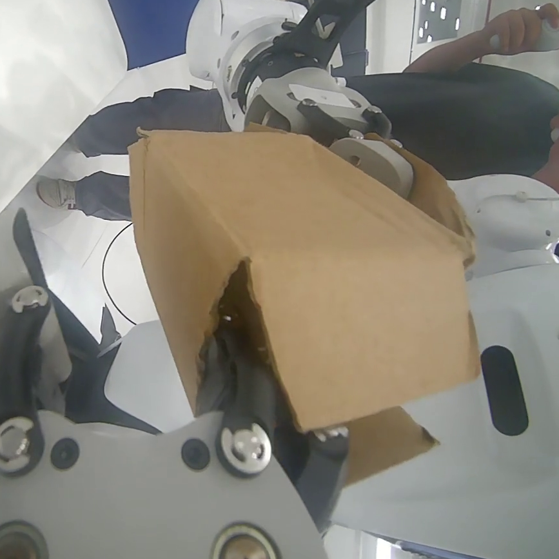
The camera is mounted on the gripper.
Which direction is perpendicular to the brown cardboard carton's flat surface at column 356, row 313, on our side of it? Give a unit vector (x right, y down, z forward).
[0.56, 0.00, -0.83]
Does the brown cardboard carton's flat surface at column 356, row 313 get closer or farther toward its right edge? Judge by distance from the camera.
Farther.
